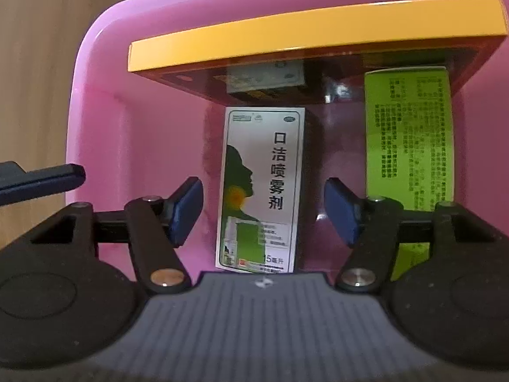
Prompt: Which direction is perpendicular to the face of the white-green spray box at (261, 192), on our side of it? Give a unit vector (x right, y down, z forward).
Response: (-0.39, 0.12, -0.91)

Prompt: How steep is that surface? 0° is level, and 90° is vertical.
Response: 3°

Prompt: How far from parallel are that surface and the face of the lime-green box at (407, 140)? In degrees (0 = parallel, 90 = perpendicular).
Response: 1°

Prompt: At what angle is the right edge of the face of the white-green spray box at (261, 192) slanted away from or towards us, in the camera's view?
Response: 22° towards

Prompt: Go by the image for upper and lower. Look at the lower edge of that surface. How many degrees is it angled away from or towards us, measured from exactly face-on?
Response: 8° away

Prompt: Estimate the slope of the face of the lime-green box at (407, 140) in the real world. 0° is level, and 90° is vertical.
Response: 2°

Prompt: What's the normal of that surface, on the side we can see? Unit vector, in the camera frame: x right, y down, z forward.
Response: (-0.40, 0.09, -0.91)

